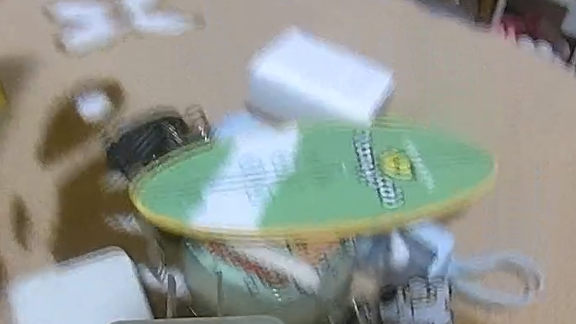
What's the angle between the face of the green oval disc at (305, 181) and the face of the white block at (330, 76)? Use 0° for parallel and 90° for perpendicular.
8°.
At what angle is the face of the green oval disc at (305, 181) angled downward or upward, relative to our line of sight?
44° up.
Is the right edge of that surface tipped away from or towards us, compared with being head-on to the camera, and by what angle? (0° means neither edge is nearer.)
6° away.
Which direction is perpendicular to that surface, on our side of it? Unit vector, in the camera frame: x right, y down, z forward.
[0.05, -0.72, -0.70]
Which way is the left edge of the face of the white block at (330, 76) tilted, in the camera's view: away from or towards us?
Towards.
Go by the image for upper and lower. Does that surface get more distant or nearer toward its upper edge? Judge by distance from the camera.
More distant.
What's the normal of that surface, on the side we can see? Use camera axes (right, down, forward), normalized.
[0.17, -0.67, -0.72]
